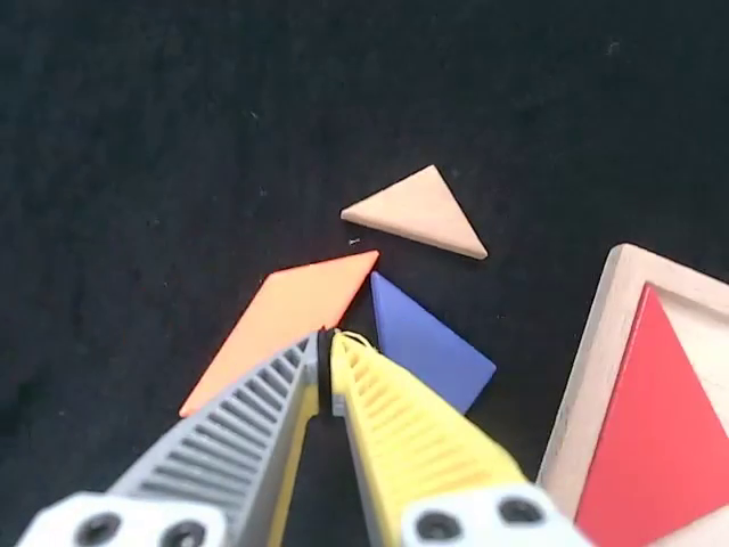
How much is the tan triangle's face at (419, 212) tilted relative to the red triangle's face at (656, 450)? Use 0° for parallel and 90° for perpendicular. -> 3°
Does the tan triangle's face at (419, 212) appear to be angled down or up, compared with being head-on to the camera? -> Up
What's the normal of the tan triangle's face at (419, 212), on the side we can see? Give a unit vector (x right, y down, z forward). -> [0.05, -0.15, -0.99]
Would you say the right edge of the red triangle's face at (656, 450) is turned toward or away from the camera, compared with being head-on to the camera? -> Away
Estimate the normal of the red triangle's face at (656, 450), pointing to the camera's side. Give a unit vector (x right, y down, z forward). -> [0.08, -0.19, -0.98]
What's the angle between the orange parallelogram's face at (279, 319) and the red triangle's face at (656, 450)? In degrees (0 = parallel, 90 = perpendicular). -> 2°
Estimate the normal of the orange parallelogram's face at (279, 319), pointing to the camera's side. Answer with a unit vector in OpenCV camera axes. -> [0.11, -0.19, -0.98]
